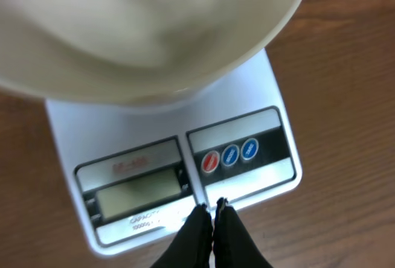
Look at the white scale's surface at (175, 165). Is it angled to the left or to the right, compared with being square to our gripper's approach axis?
To the right.
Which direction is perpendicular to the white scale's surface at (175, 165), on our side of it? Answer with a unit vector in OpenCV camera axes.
(0.09, -0.01, -1.00)
